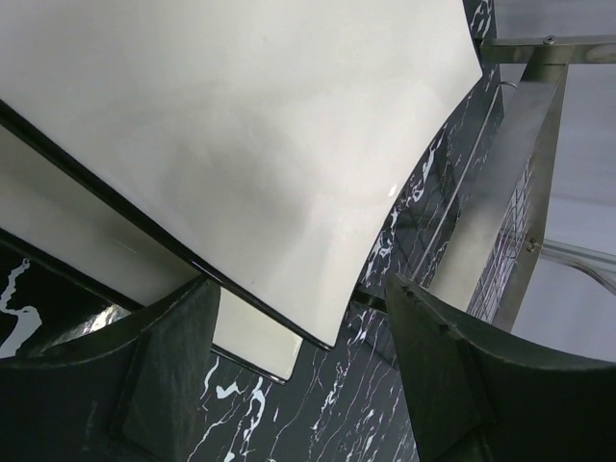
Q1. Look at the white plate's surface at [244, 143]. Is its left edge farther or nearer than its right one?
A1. Nearer.

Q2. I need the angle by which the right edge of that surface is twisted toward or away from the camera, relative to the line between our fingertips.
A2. Away from the camera by 48 degrees.

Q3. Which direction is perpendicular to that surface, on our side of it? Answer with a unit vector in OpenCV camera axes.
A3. [0.74, 0.21, -0.64]

